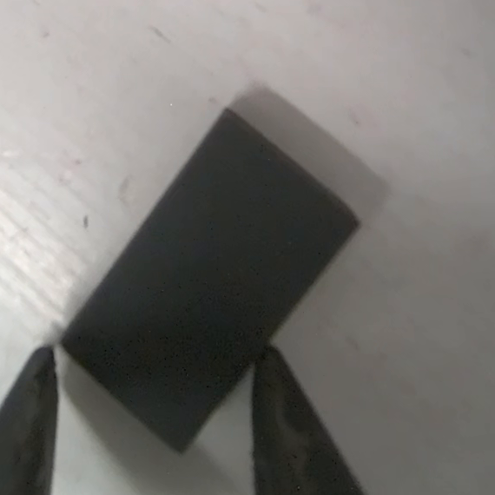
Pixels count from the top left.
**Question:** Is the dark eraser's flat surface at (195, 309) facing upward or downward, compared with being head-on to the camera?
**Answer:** Downward.

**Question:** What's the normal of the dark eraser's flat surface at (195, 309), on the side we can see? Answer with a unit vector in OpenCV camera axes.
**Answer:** [-0.05, 0.40, -0.92]

